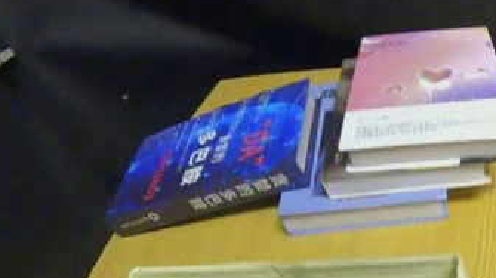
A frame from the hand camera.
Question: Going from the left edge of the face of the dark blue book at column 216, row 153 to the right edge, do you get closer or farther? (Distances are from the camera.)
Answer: Closer

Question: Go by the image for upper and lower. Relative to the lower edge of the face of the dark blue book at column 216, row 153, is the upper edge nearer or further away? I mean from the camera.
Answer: Further away

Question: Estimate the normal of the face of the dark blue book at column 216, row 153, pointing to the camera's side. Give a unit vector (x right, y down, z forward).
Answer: x=-0.49, y=-0.70, z=-0.51

